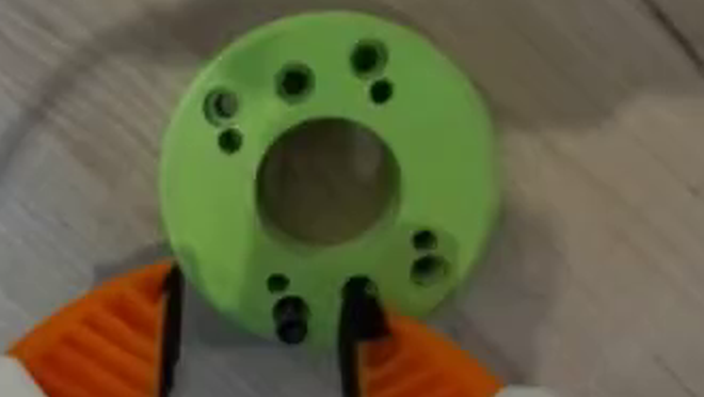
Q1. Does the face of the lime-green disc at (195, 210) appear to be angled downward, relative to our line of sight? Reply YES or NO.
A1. YES

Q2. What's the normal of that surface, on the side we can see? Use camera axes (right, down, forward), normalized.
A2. x=0.08, y=0.17, z=-0.98

